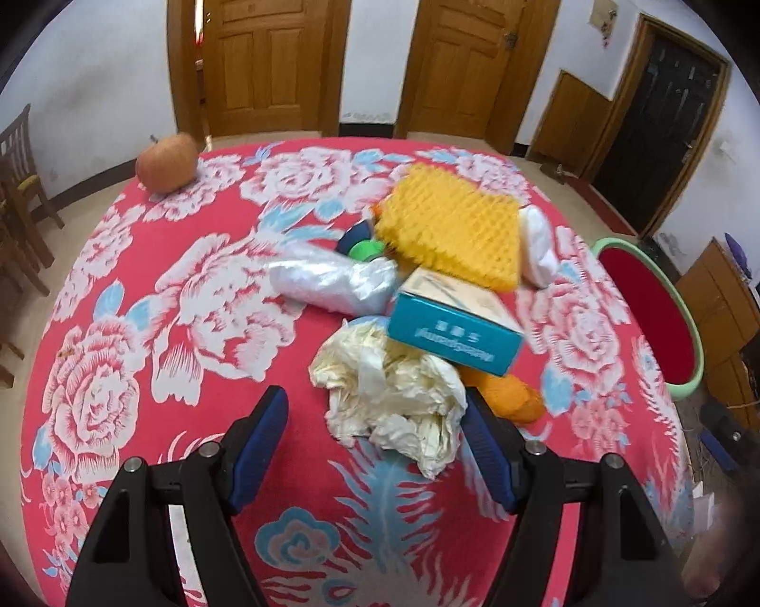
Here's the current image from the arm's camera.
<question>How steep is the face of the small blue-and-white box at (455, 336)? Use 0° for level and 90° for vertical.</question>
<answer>58 degrees</answer>
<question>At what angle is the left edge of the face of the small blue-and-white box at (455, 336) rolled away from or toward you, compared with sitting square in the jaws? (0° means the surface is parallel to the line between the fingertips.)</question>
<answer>Away from me by 13 degrees</answer>
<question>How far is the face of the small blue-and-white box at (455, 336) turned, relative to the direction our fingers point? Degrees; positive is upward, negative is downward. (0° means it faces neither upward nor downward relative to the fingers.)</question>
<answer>-4</answer>
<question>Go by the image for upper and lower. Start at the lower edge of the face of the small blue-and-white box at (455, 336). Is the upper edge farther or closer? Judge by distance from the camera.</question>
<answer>Closer</answer>
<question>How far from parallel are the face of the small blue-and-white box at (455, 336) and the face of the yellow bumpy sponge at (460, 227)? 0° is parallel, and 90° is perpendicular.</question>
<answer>44 degrees</answer>
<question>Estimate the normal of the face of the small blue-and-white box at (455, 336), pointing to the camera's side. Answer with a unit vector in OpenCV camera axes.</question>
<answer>(-0.21, 0.29, -0.93)</answer>
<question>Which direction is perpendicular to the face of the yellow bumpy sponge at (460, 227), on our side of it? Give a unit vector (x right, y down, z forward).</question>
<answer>(0.18, -0.36, -0.92)</answer>
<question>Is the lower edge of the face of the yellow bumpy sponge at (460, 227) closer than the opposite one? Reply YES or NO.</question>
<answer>YES</answer>
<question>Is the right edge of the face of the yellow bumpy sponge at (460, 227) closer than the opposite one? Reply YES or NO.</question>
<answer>NO</answer>
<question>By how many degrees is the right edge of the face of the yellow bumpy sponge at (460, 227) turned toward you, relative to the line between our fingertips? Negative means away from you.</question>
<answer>-9</answer>
